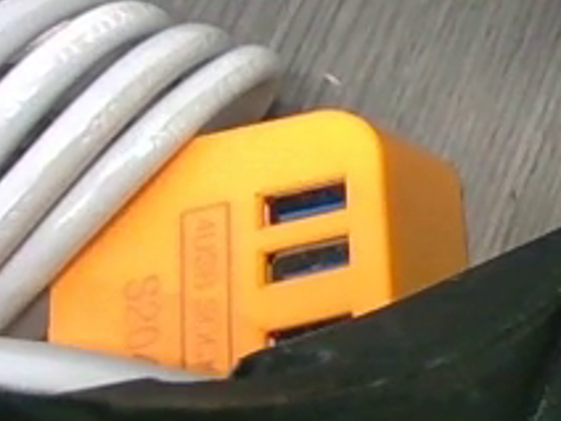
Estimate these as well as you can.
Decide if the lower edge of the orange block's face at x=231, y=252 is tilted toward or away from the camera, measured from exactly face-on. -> Toward the camera.
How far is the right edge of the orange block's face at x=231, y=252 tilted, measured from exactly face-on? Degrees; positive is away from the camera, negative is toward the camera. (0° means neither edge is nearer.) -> -28
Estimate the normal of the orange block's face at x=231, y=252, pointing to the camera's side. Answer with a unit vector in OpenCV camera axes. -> (-0.43, -0.22, -0.87)
